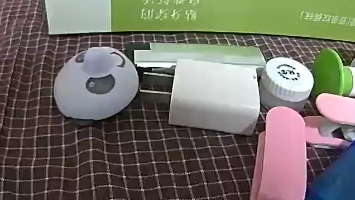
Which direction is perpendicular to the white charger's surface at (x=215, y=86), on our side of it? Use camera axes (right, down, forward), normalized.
(0.10, -0.69, -0.72)

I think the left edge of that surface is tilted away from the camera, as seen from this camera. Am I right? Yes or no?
No.

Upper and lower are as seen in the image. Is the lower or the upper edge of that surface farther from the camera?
The upper edge.

